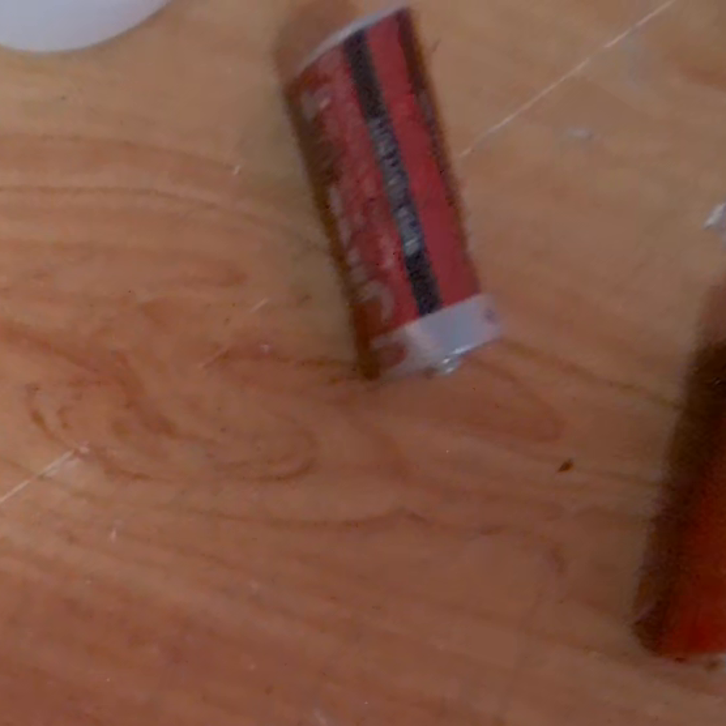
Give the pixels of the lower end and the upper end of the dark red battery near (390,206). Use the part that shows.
(434,375) and (343,27)
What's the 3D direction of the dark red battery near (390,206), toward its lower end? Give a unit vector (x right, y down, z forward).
x=0.31, y=0.95, z=-0.03
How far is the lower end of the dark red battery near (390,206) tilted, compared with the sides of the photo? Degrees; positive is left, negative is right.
-15
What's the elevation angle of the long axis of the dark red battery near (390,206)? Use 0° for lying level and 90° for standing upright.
0°
